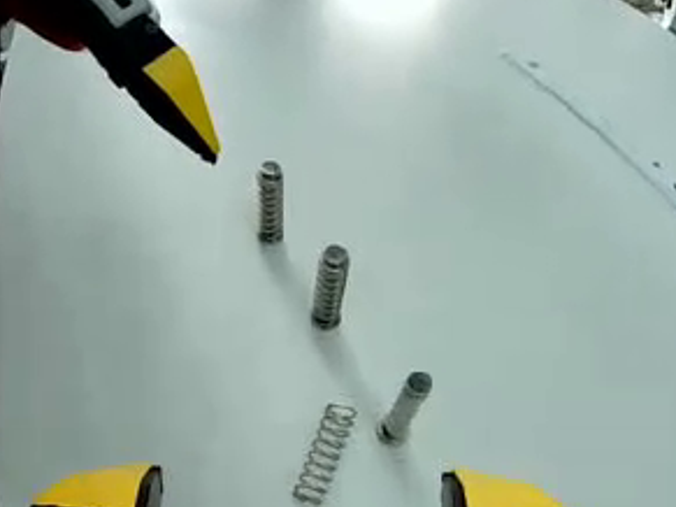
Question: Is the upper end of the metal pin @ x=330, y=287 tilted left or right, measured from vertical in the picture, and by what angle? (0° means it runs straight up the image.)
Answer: Right by 9°

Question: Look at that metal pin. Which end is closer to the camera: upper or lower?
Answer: Upper

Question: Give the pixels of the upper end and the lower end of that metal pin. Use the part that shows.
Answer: x=336, y=245 and x=323, y=329

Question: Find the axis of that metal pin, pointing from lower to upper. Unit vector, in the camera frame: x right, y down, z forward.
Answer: x=0.10, y=-0.65, z=-0.75

